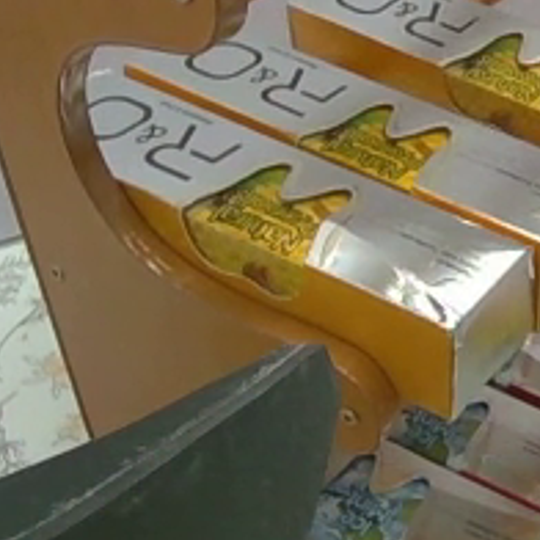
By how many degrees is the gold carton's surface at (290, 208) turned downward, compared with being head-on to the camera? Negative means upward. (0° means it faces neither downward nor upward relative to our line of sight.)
-52

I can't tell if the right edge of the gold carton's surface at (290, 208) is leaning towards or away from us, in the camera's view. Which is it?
towards us

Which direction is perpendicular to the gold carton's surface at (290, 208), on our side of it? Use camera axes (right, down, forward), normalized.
x=-0.13, y=-0.74, z=-0.66

